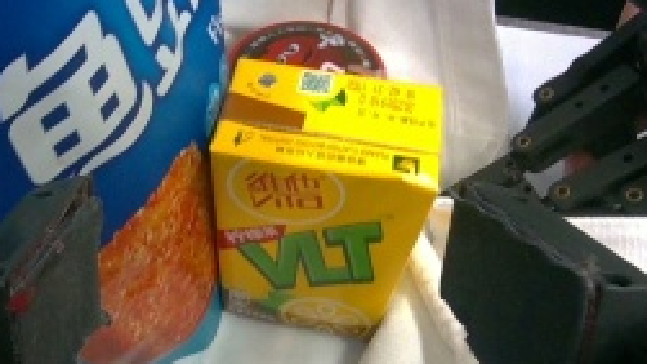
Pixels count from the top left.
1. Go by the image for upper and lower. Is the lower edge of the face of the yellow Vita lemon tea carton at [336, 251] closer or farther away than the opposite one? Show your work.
Normal (right, down, forward): [-0.13, 0.76, -0.64]
Result: farther away
